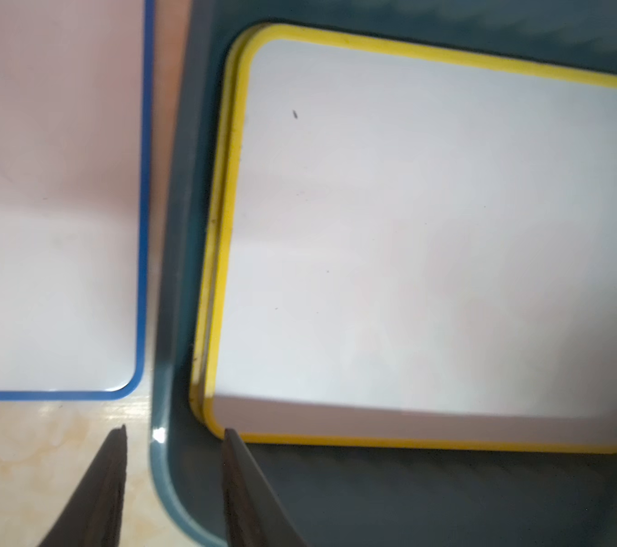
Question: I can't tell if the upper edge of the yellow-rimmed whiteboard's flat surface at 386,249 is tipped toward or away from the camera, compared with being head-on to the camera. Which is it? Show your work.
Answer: Normal (right, down, forward): [0.45, 0.20, -0.87]
Result: toward the camera

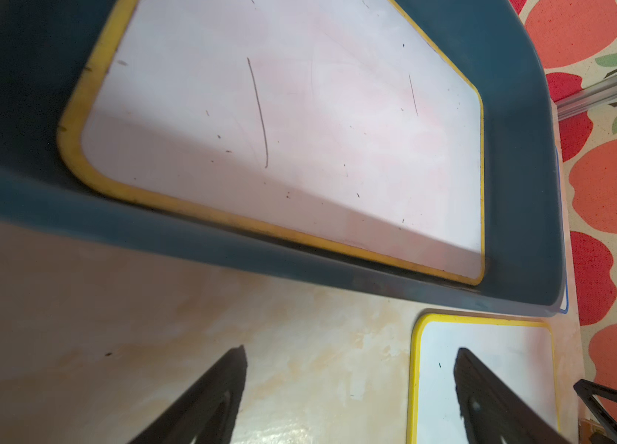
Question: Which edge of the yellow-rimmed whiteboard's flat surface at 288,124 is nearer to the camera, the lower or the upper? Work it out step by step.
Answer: Normal (right, down, forward): [0.44, -0.12, -0.89]
Result: the lower edge

